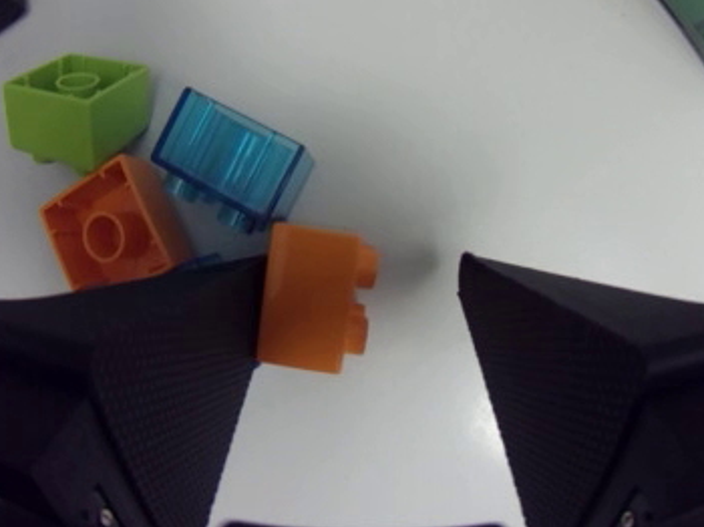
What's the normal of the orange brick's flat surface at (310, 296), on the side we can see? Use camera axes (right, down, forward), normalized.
[0.00, 0.14, -0.99]
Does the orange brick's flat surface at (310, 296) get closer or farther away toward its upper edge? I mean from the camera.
closer
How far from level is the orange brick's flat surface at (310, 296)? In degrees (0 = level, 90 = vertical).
2°
